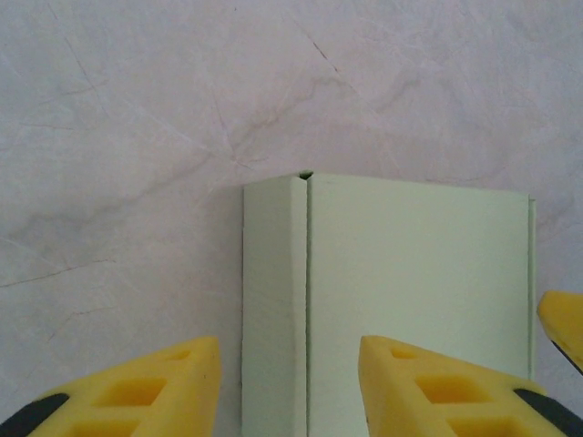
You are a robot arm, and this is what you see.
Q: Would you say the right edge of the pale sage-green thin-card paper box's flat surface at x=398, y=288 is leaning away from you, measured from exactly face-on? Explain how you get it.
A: Normal (right, down, forward): x=0.52, y=0.00, z=-0.86
Result: yes
